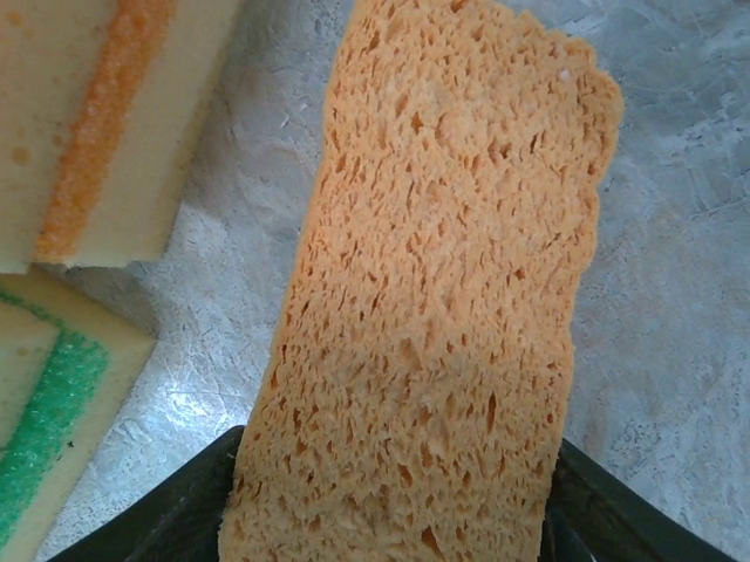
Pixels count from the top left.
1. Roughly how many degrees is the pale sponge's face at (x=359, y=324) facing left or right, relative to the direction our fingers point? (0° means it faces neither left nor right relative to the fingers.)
0 degrees
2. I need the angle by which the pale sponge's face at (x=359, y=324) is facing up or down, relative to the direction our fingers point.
26 degrees up
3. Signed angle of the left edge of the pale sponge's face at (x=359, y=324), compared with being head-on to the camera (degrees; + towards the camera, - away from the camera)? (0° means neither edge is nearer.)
-3
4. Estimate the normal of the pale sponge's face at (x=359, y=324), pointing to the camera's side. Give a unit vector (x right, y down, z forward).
x=-0.02, y=0.00, z=-1.00
